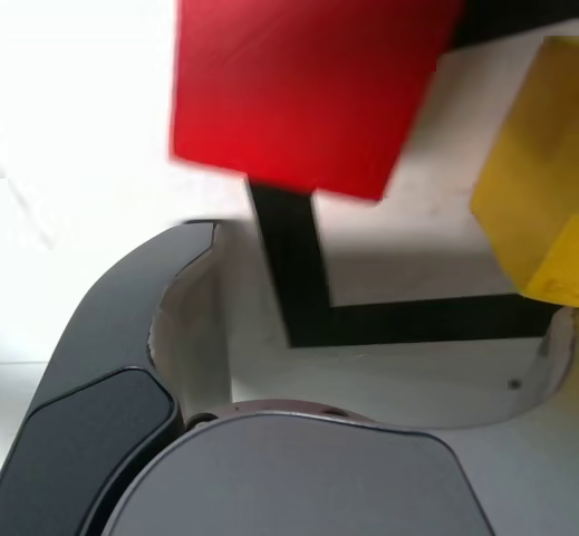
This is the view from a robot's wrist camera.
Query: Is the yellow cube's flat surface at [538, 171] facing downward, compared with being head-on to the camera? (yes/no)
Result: No
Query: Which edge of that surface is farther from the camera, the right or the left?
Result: Left
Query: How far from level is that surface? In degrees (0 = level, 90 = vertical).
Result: 85°
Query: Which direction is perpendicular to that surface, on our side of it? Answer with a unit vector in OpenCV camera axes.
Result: [-0.98, -0.16, -0.10]
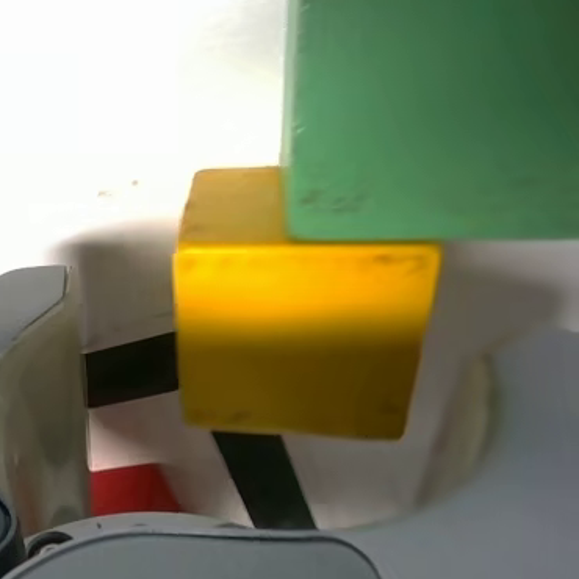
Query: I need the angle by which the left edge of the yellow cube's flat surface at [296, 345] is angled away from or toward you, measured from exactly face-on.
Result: Toward by 2°
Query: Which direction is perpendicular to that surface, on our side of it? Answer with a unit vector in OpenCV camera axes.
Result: [0.02, 0.47, -0.88]
